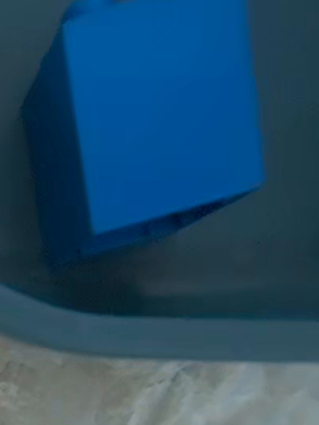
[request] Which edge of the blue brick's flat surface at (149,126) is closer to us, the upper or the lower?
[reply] lower
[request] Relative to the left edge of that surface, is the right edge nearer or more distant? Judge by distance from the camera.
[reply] more distant
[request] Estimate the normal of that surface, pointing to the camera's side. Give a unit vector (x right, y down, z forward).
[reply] [0.38, -0.21, -0.90]
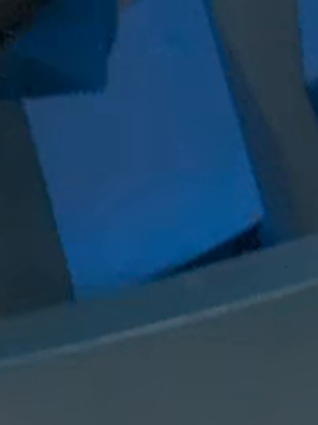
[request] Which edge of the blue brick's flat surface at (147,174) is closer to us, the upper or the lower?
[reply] lower
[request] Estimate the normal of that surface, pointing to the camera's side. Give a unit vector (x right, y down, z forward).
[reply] [-0.42, -0.50, -0.76]
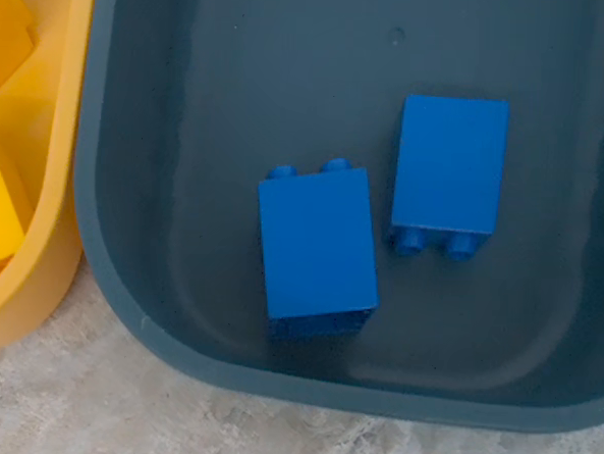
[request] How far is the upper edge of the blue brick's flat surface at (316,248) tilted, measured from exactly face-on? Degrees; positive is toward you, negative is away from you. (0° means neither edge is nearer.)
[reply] -17
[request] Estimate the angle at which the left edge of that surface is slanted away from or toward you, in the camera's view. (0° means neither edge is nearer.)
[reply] 4° toward
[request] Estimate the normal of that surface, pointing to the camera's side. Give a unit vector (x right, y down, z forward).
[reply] [0.05, -0.32, -0.95]
